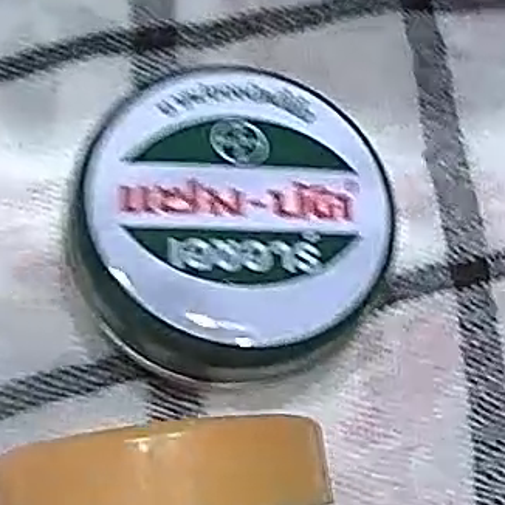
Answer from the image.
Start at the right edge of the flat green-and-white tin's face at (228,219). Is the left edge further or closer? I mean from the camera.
Closer
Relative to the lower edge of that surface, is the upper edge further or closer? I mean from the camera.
Further
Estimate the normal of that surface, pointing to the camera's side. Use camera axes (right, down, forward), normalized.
(0.17, -0.38, -0.91)
